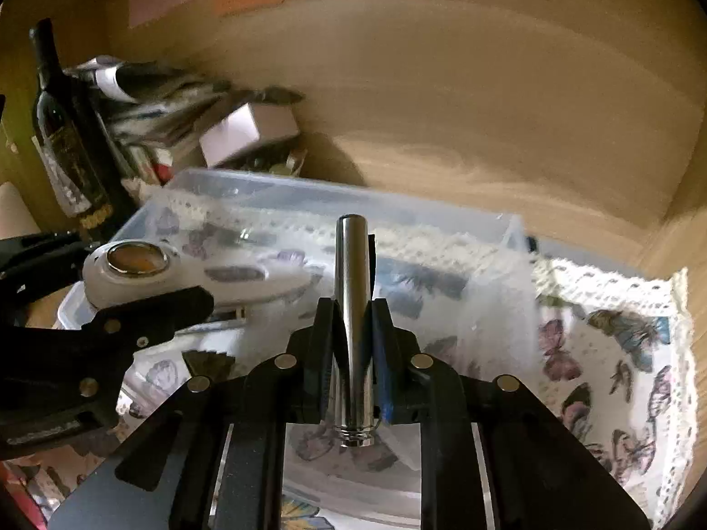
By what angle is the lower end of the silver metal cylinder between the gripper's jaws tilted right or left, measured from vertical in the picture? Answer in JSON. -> {"direction": "right", "degrees": 1}
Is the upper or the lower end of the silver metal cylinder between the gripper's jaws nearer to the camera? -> the lower end
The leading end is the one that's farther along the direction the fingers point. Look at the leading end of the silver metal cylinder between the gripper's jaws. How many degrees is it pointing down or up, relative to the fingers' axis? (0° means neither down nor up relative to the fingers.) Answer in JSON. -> {"direction": "up", "degrees": 44}
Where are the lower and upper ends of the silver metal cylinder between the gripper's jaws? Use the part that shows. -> (355, 446) and (351, 214)
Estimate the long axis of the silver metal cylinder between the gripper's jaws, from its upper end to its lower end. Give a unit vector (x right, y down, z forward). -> (0.02, 0.89, -0.45)
